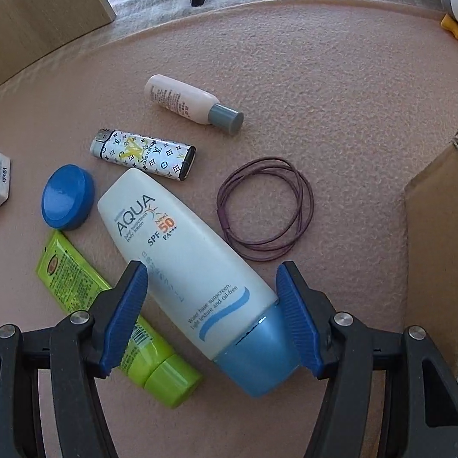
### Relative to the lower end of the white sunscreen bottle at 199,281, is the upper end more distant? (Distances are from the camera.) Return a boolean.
True

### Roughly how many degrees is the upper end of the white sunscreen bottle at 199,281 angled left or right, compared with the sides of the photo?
Left by 39 degrees

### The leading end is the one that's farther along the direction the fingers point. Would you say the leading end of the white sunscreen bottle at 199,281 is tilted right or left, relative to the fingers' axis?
Left

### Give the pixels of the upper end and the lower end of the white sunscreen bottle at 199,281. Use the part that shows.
120,175 and 285,379

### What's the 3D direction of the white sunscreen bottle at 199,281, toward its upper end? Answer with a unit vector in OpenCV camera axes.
(-0.64, -0.70, 0.33)

